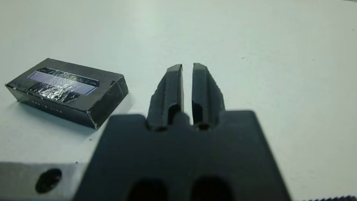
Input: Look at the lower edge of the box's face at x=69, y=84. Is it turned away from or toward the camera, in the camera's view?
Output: Toward the camera
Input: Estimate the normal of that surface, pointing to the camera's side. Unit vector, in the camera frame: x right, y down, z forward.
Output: (-0.03, -0.66, -0.75)
